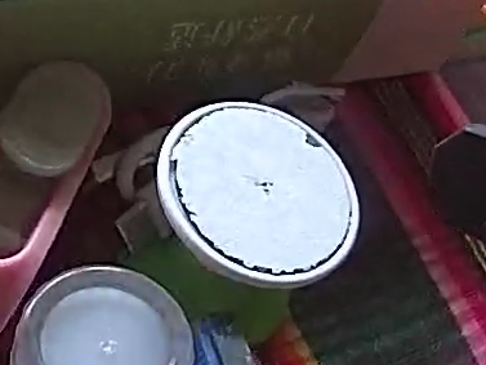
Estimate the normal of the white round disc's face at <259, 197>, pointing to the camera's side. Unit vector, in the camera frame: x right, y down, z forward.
[0.32, -0.55, -0.77]
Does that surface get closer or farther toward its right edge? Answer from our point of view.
Farther
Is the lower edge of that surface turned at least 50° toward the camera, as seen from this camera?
No
